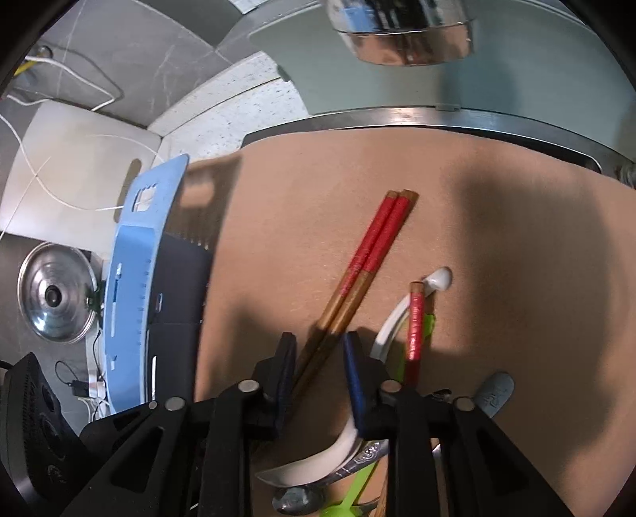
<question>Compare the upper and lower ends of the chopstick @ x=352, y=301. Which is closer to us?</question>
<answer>the upper end</answer>
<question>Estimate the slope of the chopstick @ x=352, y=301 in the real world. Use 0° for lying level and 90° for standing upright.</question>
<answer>0°</answer>
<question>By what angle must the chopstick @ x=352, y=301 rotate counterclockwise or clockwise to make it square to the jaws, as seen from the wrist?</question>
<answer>turn it 28° counterclockwise</answer>
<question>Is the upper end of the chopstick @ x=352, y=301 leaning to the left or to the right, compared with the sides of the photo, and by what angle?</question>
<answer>30° to the right</answer>
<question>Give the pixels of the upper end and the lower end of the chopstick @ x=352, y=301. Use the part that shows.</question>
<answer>x=411, y=190 and x=286, y=408</answer>
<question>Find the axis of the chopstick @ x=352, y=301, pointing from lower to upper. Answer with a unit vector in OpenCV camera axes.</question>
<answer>[0.47, -0.88, -0.08]</answer>
